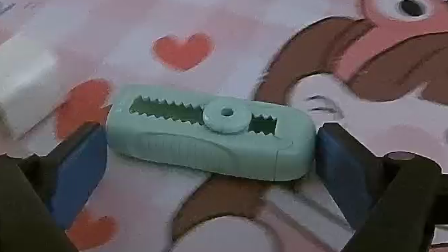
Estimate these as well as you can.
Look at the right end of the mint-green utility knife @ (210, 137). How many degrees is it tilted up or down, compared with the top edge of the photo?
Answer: 9° down
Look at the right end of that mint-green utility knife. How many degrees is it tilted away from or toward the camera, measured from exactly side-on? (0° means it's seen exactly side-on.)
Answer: 11° toward
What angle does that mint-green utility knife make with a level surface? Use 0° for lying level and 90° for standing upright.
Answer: 1°
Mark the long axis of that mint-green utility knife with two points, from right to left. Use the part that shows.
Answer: (314, 153) and (106, 119)
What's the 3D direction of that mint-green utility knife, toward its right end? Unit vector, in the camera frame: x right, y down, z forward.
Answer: (0.98, 0.15, -0.16)
